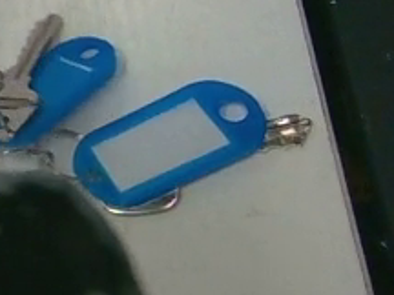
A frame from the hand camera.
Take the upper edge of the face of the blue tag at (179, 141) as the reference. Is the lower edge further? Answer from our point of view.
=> no
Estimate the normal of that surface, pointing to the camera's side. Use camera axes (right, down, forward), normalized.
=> (-0.19, -0.30, -0.93)
